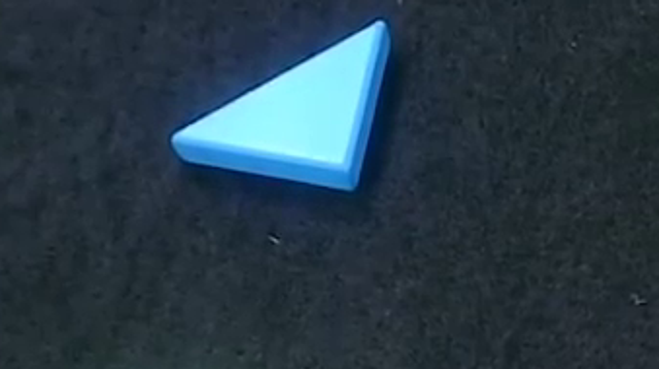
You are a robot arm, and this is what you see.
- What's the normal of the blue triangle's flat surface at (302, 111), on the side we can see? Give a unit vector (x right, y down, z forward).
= [-0.17, -0.54, -0.83]
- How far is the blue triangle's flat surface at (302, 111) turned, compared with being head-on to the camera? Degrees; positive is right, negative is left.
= -14
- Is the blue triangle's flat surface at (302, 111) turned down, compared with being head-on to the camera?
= No.
